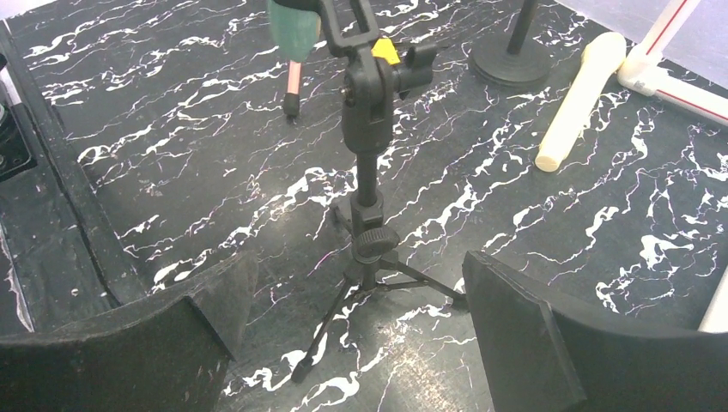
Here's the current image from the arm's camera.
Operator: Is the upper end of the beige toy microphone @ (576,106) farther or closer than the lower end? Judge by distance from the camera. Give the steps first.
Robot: Ends: upper (615,32); lower (543,170)
Axis, lower to upper (right, down, forward): (0.55, -0.75, 0.37)
Result: Farther
